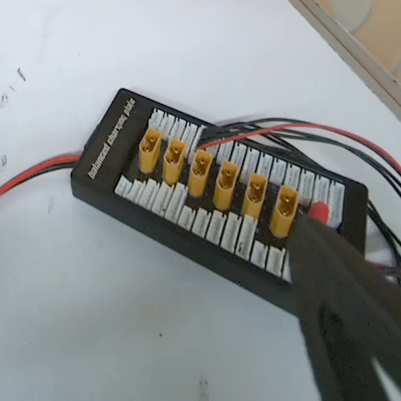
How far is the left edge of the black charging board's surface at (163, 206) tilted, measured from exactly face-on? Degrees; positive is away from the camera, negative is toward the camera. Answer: -2
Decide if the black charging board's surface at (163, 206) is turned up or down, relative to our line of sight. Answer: up
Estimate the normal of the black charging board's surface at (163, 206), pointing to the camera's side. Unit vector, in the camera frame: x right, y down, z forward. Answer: [0.09, -0.45, -0.89]
